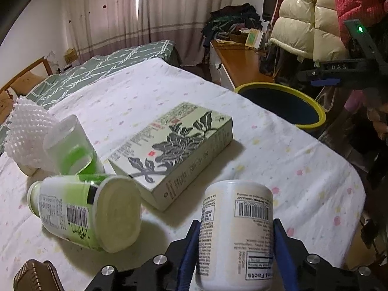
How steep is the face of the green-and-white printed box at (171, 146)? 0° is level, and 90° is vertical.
0 degrees

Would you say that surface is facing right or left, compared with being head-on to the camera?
Left

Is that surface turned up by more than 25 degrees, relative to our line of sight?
Yes

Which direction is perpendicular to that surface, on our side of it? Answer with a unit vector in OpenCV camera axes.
x=-0.07, y=-0.75, z=-0.65

